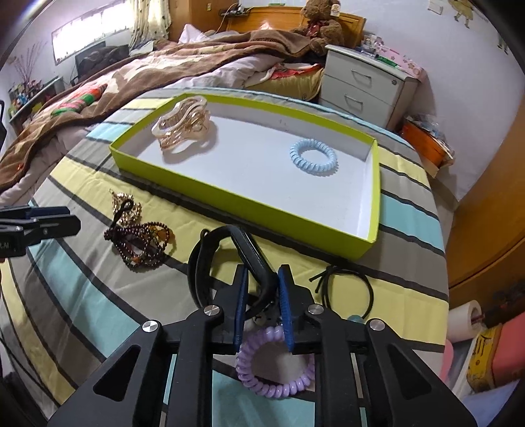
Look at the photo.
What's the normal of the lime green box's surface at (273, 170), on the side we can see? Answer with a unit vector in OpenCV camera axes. [0.06, -0.57, -0.82]
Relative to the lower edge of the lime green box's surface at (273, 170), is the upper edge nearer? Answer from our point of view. nope
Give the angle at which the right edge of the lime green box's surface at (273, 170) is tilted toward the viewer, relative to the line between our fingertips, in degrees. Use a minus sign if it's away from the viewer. -3
